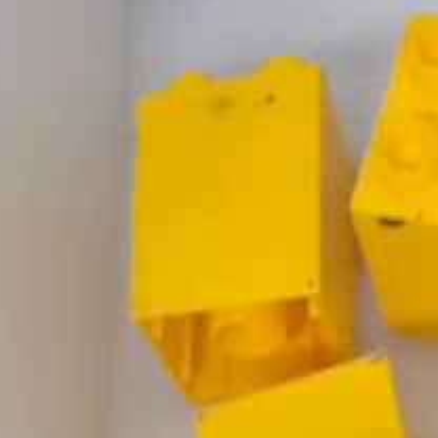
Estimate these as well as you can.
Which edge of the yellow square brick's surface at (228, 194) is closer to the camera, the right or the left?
right
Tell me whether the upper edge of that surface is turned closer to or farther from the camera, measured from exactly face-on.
farther
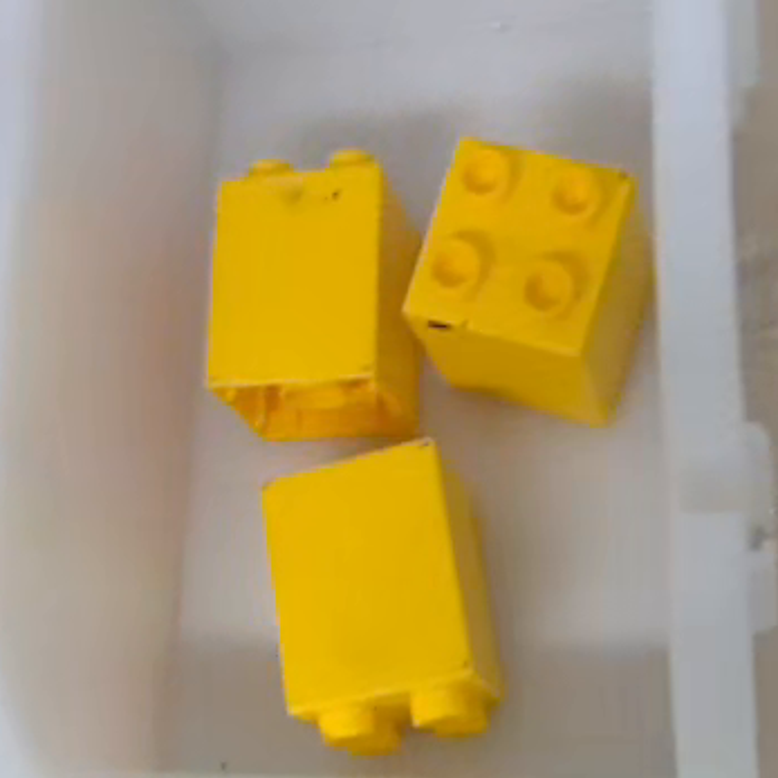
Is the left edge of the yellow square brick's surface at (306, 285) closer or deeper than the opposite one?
deeper
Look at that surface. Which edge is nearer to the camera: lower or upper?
lower
